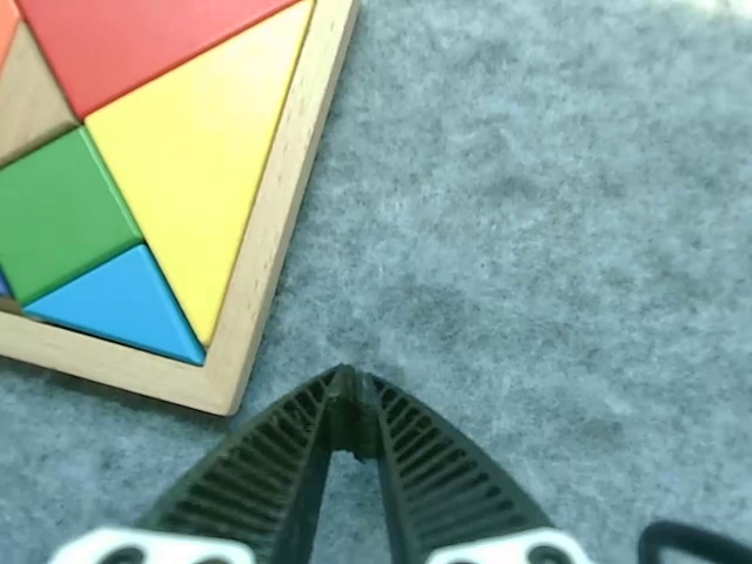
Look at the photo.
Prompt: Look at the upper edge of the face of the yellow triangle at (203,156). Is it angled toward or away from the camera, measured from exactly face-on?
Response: away

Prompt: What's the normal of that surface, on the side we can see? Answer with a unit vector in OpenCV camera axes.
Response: (-0.01, -0.13, -0.99)

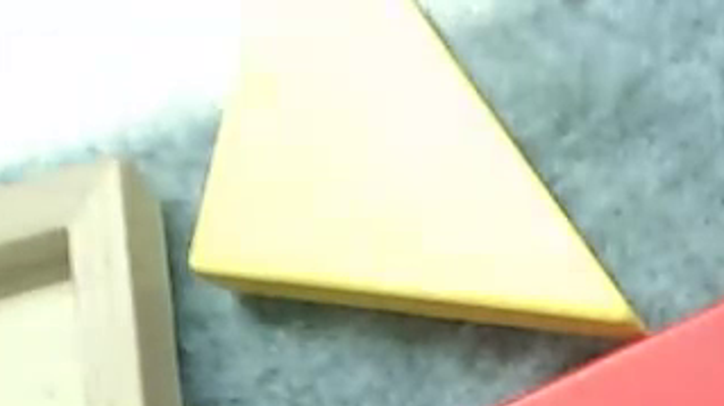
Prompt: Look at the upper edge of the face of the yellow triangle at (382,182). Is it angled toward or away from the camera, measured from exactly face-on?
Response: away

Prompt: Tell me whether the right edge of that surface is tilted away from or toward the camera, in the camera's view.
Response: toward

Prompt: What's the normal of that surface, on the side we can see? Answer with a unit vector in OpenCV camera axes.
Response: (-0.46, -0.44, -0.77)

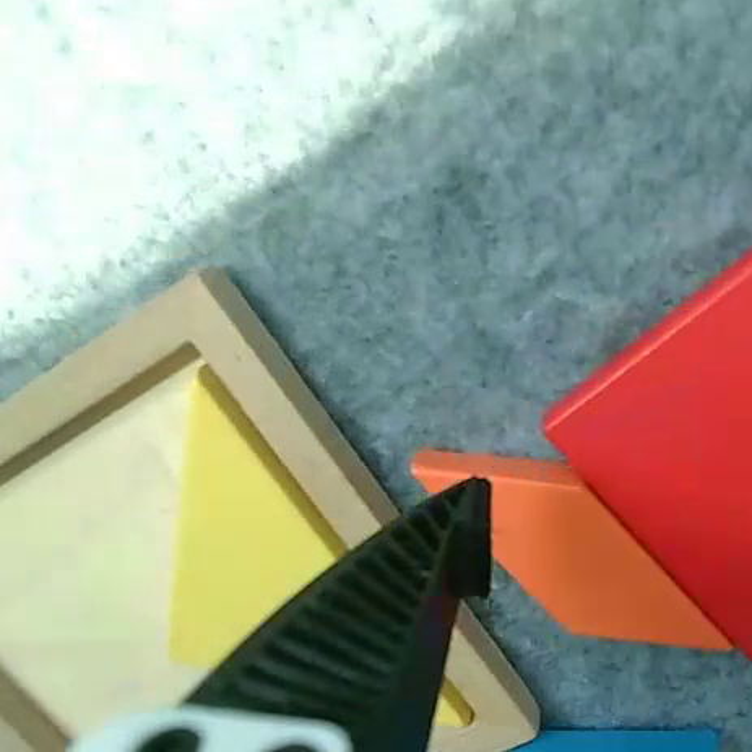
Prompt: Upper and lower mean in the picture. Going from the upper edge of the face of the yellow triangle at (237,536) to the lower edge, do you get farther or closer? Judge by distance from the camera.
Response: farther

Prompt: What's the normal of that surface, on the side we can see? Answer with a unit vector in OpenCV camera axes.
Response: (-0.27, 0.35, -0.90)

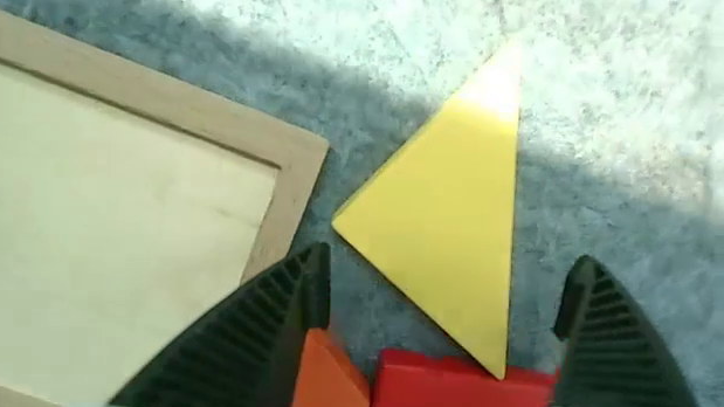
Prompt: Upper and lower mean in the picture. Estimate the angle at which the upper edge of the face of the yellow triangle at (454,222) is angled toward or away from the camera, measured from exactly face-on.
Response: toward by 19 degrees

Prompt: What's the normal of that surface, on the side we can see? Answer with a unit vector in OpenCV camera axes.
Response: (0.00, 0.29, -0.96)

